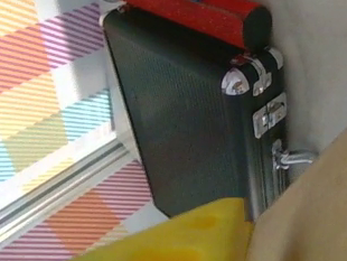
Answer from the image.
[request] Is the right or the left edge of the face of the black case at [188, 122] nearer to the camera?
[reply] right
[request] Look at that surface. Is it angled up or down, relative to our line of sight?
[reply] down
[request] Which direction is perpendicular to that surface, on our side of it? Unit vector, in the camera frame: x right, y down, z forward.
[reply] x=-0.76, y=0.52, z=-0.39
